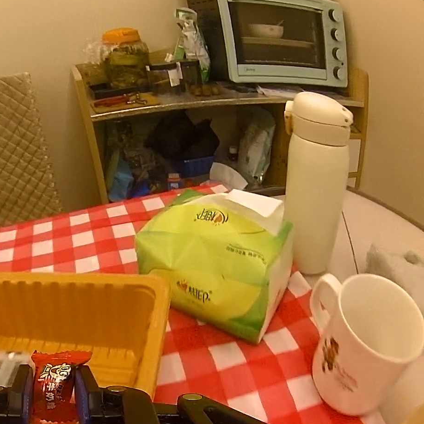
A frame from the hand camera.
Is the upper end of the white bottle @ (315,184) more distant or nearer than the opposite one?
nearer
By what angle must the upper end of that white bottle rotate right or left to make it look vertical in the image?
turn it 1 degree right
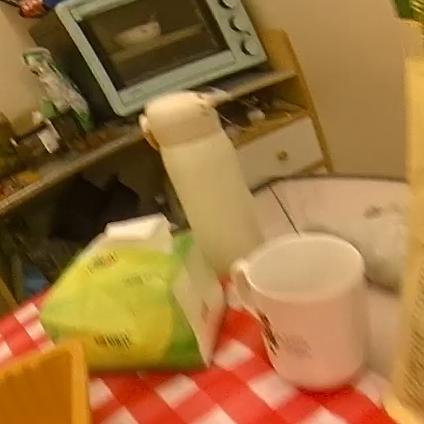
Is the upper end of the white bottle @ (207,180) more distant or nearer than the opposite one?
nearer
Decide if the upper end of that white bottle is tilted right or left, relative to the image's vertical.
left
